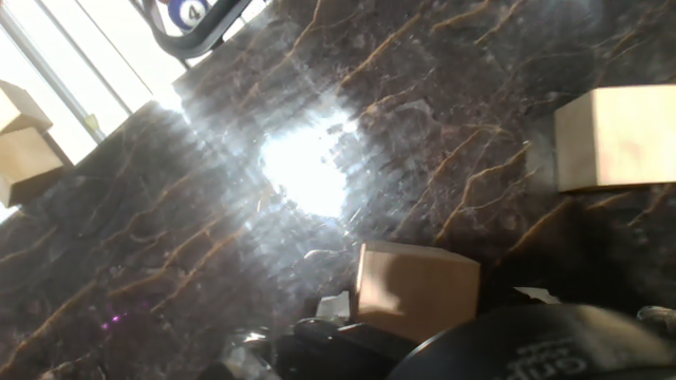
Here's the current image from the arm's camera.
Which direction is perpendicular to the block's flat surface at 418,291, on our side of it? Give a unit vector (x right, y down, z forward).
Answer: [-0.02, 0.01, -1.00]
